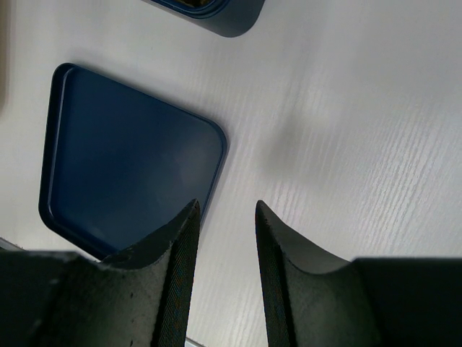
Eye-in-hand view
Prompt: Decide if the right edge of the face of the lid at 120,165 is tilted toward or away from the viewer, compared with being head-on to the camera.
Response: Toward.

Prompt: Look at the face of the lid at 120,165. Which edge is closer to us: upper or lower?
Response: The upper edge.

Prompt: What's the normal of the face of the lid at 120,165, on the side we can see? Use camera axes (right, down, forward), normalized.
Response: (-0.34, 0.23, -0.91)

